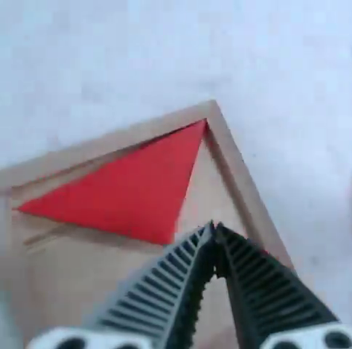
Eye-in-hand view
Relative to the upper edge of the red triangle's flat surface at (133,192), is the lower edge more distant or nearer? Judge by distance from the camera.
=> Nearer
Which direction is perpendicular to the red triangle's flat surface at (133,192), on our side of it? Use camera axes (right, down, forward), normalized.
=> [0.18, -0.20, -0.96]
